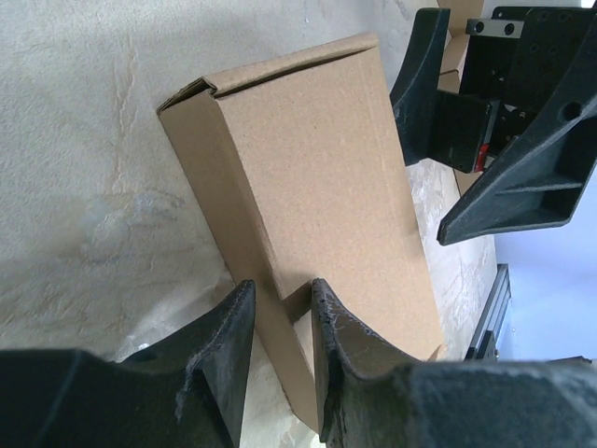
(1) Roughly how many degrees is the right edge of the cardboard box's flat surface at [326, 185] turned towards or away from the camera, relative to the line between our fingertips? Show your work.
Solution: Normal (right, down, forward): x=0.63, y=0.08, z=-0.77
Line between the fingertips: x=1.00, y=0.00, z=0.00
Result: 39° away
